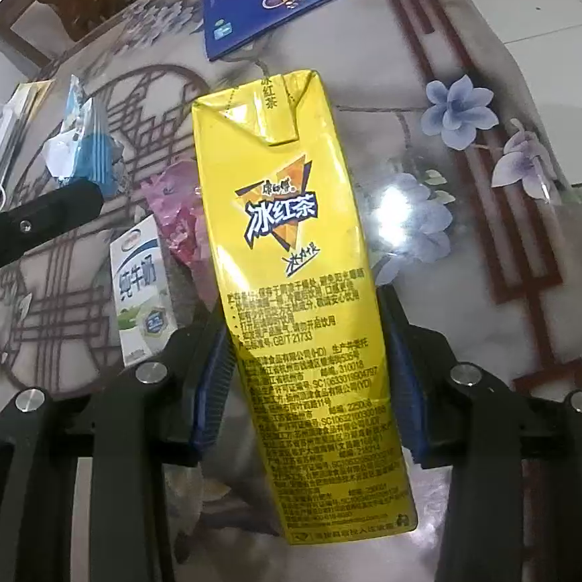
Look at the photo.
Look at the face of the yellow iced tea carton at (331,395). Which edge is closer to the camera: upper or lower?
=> the upper edge
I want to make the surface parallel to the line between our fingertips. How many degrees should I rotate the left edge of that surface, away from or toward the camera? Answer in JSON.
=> {"turn": "toward", "degrees": 4}
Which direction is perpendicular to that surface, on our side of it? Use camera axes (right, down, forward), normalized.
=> x=-0.11, y=0.09, z=-0.99
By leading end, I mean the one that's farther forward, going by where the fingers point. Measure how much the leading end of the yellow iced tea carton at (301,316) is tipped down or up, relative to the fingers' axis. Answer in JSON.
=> {"direction": "up", "degrees": 66}
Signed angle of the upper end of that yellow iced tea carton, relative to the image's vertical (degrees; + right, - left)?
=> -12
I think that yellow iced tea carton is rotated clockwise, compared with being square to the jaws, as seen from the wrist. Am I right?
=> no
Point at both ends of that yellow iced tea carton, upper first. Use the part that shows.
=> (253,79) and (356,546)
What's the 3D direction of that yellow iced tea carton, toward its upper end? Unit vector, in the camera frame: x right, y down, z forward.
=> x=-0.21, y=-0.98, z=-0.07
